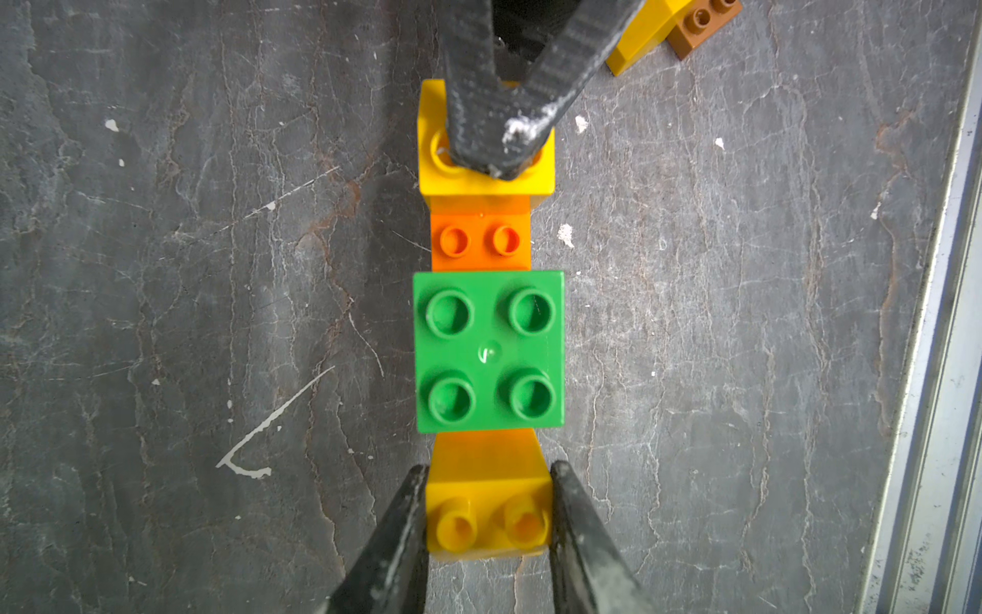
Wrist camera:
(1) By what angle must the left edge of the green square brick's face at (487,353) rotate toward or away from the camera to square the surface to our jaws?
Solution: Turn it away from the camera by 3°.
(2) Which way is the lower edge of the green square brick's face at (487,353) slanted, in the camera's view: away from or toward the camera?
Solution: Away from the camera.
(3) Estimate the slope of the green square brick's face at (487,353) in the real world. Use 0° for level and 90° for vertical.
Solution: 2°.
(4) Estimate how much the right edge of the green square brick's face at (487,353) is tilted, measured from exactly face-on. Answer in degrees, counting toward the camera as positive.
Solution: -3
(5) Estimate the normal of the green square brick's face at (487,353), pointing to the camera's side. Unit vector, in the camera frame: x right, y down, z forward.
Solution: x=0.06, y=0.09, z=-0.99
